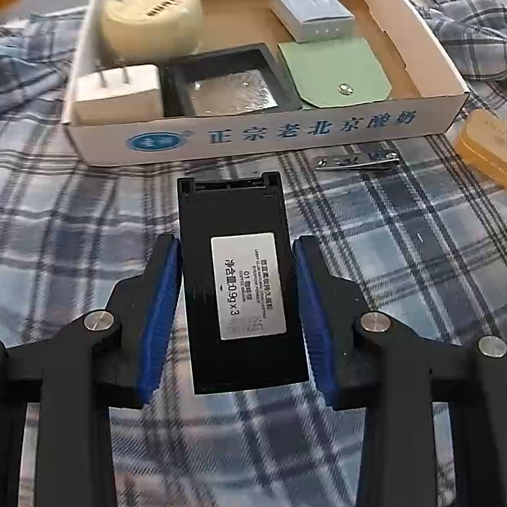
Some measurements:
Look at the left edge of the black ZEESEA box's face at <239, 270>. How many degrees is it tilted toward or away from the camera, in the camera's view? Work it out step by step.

Normal (right, down, forward): (0.13, -0.23, -0.97)
Result: toward by 5°

